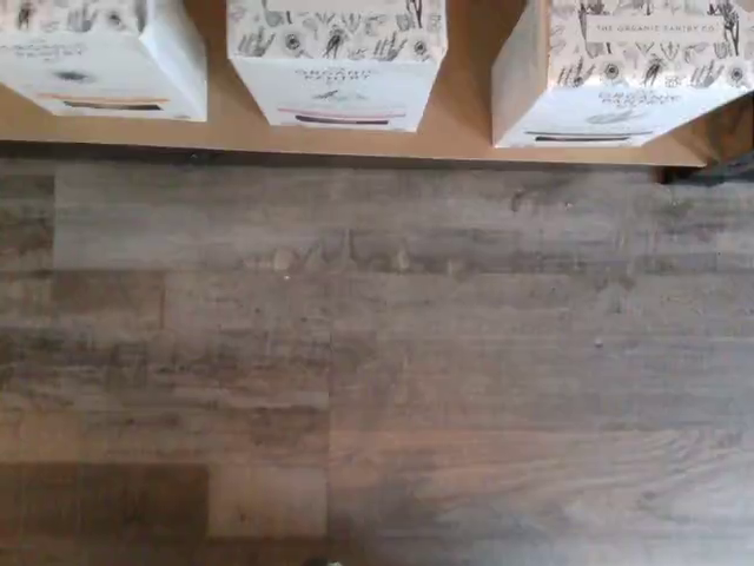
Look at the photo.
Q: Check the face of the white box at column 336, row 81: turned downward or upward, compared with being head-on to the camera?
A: Down
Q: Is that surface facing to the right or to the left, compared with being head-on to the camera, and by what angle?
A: Left by 4°
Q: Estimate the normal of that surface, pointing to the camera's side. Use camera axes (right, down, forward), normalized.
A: x=-0.01, y=1.00, z=-0.01
